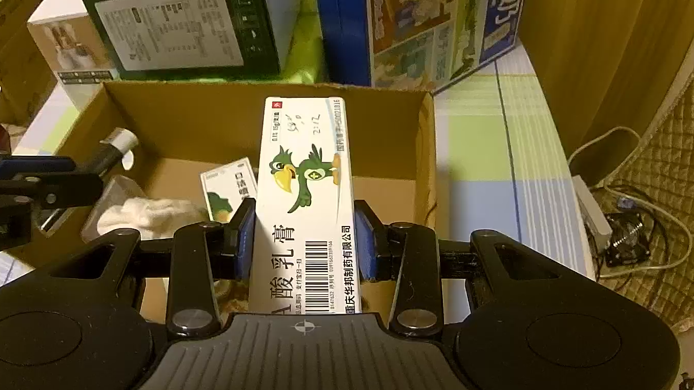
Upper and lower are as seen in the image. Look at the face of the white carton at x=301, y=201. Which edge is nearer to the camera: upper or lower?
The lower edge
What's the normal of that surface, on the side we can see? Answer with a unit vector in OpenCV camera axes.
(0.08, -0.51, -0.86)
